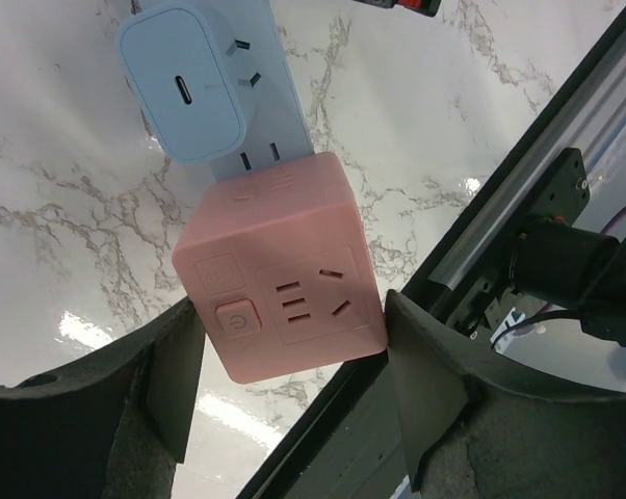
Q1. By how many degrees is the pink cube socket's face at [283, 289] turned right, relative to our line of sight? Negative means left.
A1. 2

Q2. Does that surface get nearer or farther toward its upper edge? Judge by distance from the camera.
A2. nearer

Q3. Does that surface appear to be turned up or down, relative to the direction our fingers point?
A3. up

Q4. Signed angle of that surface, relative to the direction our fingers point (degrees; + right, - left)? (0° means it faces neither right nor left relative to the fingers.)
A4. 5

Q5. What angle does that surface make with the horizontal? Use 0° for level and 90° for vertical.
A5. 28°

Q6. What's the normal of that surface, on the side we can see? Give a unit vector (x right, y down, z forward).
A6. (0.10, 0.36, -0.93)

